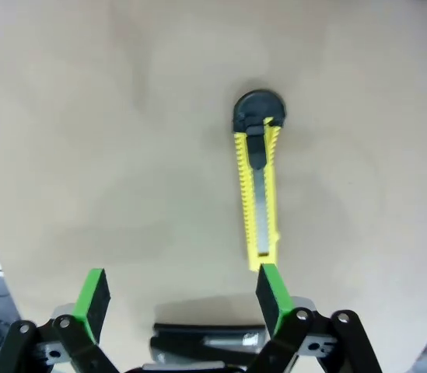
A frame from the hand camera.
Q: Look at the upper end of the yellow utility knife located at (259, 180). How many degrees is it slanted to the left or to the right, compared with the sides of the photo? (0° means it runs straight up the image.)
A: left by 2°
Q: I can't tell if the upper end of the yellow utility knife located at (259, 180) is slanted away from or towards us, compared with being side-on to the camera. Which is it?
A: towards
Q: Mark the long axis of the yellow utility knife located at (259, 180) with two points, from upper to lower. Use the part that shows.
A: (253, 90) and (260, 270)
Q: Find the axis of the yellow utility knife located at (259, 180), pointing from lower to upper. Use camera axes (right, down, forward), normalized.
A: x=-0.10, y=-0.90, z=-0.41
